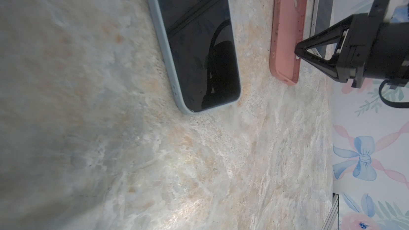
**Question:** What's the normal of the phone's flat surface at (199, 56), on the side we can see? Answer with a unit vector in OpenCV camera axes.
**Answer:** x=0.59, y=-0.06, z=-0.80

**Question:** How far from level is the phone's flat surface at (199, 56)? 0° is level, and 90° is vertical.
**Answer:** 1°

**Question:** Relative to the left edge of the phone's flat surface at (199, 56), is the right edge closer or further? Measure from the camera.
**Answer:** Further

